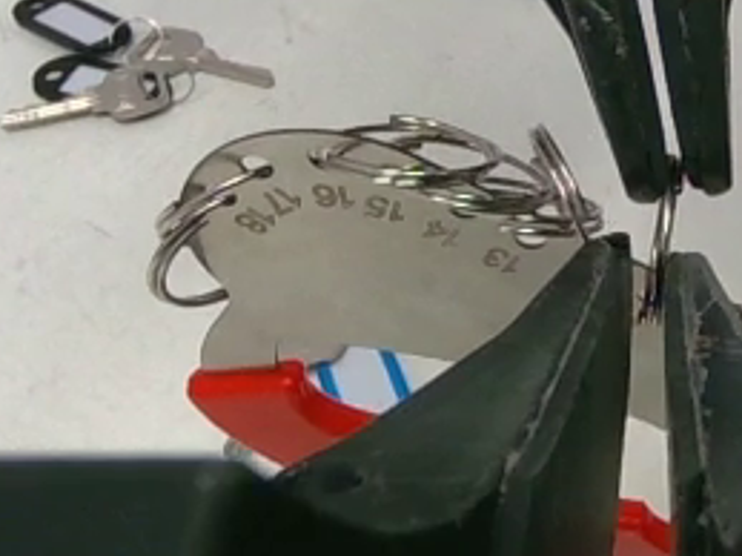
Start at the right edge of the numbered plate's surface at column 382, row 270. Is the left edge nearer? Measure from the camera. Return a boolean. false
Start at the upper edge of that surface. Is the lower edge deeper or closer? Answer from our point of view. deeper
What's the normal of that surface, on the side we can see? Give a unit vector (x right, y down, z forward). x=-0.26, y=0.73, z=-0.63
